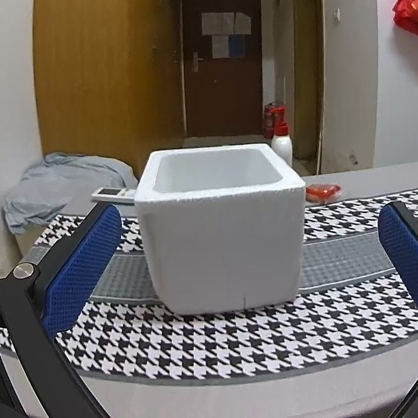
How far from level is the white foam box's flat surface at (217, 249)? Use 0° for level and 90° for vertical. 89 deg
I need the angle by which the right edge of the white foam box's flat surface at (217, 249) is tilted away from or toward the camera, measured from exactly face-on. 7 deg away from the camera
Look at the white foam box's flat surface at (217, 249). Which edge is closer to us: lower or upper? the upper edge
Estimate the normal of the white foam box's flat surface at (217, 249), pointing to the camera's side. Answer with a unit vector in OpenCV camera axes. [0.08, 0.44, -0.89]
